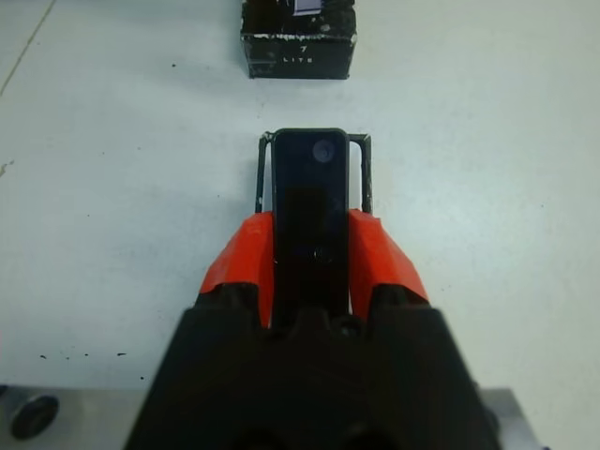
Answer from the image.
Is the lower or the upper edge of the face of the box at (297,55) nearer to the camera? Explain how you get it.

Normal (right, down, forward): [0.01, 0.96, -0.29]
Result: upper

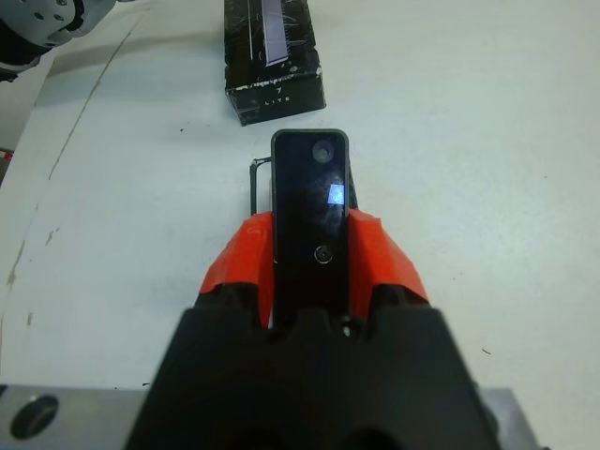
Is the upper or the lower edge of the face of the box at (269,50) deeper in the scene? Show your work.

Normal (right, down, forward): [-0.17, -0.40, -0.90]
Result: upper

